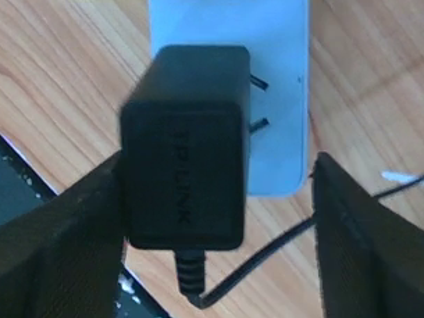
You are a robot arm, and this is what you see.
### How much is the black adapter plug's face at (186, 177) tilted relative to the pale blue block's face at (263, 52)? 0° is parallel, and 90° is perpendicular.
1 degree.

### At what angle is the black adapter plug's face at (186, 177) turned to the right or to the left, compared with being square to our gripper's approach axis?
4 degrees left.

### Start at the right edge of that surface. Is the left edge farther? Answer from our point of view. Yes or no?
Yes.

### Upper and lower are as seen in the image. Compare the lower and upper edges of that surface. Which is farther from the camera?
Lower.

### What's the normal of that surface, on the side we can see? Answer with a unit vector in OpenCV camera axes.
(-0.11, 0.41, -0.91)

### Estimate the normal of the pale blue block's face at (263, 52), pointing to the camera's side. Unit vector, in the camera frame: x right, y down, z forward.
(-0.10, 0.43, -0.90)

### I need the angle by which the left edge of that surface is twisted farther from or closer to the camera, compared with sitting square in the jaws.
3 degrees farther.

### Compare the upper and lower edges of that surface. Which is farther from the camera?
Lower.

